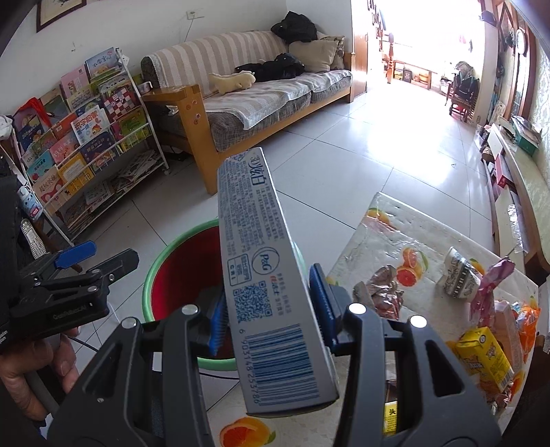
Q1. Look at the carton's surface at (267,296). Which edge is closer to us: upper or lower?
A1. lower

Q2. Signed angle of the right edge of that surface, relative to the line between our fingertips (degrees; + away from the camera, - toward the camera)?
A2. -20

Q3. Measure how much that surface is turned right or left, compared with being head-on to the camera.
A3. left by 22 degrees

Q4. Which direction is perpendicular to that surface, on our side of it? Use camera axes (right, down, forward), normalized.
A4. [-0.34, -0.50, -0.79]

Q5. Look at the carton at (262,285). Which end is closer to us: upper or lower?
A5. lower

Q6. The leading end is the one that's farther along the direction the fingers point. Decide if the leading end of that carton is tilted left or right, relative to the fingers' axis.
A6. left

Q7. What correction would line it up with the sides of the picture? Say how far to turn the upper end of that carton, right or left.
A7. turn it right by 12 degrees

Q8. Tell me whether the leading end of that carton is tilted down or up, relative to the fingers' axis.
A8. up

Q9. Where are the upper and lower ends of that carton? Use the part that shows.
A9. (237,150) and (294,415)

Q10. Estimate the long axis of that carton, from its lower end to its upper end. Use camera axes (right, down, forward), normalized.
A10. [-0.22, -0.78, 0.59]

